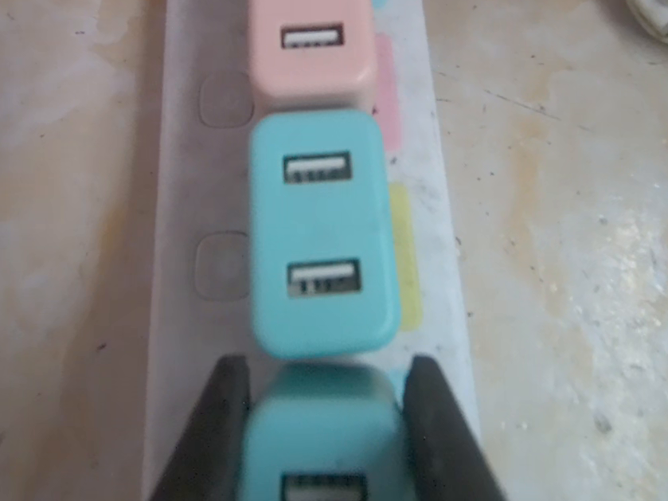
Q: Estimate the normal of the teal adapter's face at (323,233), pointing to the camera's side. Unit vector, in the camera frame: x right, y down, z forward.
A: [0.02, -0.13, -0.99]
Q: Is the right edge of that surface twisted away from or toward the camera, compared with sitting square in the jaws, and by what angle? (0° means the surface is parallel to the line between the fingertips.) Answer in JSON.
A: {"direction": "none", "degrees": 0}
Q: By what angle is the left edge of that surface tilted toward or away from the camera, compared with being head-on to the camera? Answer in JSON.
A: {"direction": "none", "degrees": 0}
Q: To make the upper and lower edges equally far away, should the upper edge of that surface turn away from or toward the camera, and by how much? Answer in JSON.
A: {"turn": "toward", "degrees": 9}
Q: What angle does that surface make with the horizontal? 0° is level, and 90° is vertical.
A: 2°
